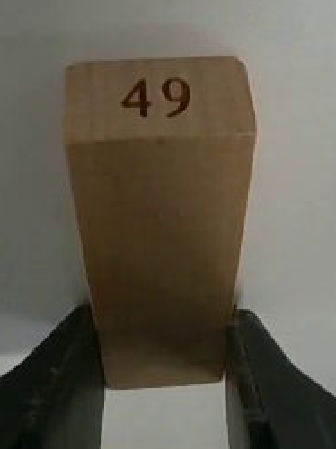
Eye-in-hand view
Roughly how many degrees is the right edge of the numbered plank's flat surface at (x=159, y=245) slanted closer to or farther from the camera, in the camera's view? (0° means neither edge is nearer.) 4 degrees farther
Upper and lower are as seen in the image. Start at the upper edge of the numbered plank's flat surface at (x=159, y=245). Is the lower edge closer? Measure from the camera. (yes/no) no
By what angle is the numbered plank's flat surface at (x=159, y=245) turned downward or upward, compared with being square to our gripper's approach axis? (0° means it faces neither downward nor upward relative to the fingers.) 5 degrees down
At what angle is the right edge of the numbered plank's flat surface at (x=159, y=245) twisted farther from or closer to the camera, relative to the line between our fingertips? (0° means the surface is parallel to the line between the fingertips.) 4 degrees farther
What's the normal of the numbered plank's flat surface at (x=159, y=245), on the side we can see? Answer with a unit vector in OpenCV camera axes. (0.05, 0.81, -0.58)
